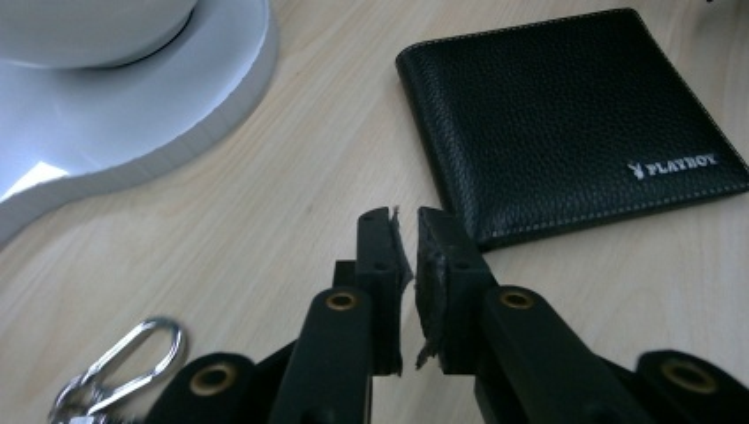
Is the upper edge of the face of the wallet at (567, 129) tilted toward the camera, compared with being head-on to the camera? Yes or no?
No.
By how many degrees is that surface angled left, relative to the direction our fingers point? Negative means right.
6
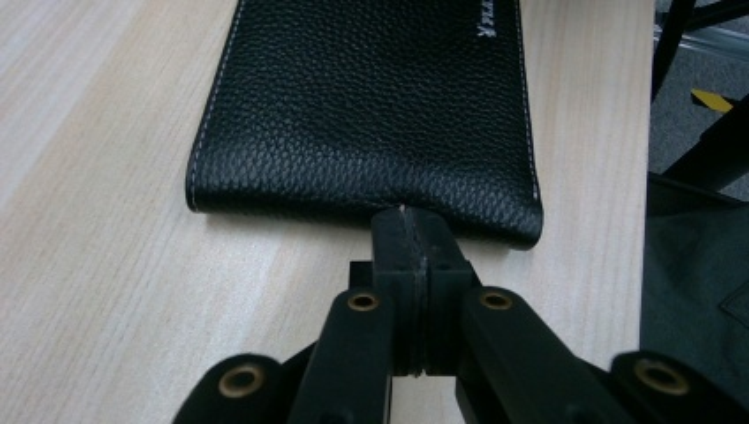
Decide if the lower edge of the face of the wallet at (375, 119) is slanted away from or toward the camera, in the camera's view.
Toward.
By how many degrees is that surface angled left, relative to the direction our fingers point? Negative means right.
-6
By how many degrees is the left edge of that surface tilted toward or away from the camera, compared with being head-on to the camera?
6 deg toward.
